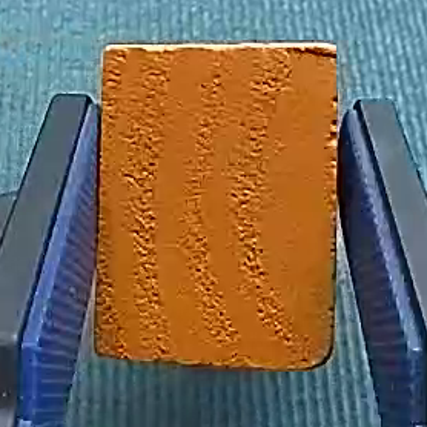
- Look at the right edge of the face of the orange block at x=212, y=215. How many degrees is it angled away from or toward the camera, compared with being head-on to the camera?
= 5° toward the camera
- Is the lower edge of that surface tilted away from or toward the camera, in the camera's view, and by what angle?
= 6° away from the camera
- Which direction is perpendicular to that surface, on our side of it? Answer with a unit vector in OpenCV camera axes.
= [-0.08, 0.11, -0.99]
